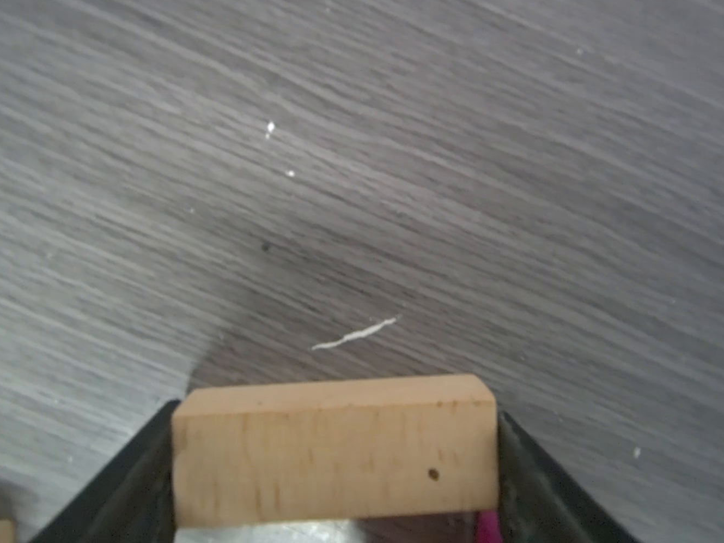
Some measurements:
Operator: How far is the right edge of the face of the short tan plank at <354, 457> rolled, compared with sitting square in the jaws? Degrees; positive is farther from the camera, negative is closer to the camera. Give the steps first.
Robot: Normal (right, down, forward): [0.10, 0.08, -0.99]
Line between the fingertips: [1.00, -0.01, 0.05]
Result: 3
